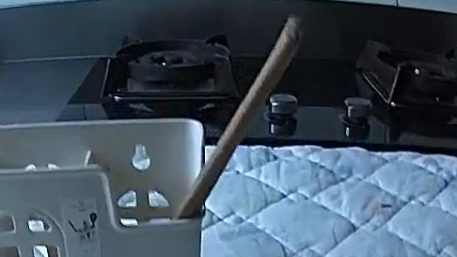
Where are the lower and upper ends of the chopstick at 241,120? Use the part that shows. 180,222 and 301,19
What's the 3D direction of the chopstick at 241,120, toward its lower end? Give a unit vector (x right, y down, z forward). x=-0.40, y=0.68, z=0.61
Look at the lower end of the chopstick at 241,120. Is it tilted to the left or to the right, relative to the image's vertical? To the left
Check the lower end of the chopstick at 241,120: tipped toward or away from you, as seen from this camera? Away from me
